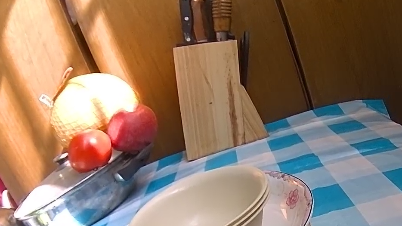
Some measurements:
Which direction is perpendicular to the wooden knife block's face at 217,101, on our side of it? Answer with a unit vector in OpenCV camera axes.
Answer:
(-0.08, 0.18, -0.98)
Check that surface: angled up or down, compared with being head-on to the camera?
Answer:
down
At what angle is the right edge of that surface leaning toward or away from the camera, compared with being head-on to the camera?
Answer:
2° toward the camera
